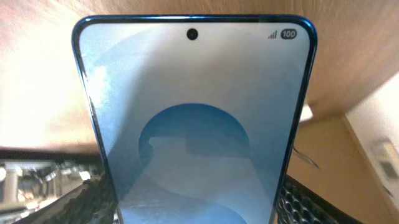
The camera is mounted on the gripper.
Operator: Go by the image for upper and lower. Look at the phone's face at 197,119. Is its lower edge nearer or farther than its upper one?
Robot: farther
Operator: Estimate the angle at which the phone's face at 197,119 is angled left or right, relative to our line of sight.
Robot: left by 1°
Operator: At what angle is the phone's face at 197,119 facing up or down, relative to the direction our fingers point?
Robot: up by 1°
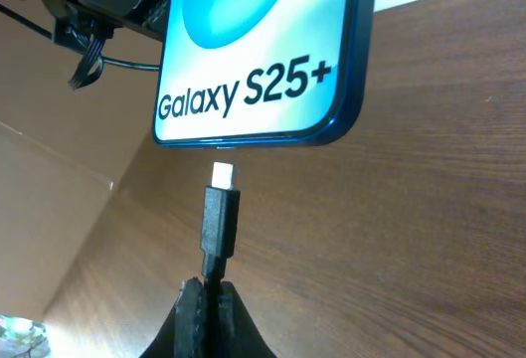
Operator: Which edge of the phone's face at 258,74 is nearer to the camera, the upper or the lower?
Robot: lower
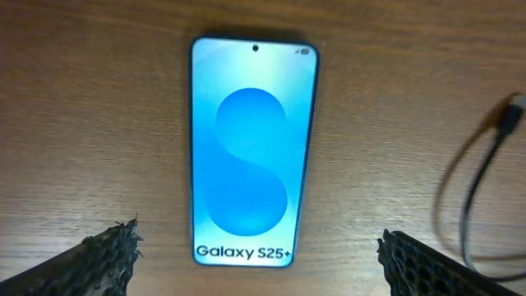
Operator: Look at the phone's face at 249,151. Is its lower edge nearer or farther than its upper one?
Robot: farther
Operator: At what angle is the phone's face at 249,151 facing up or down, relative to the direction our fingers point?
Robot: up by 9°
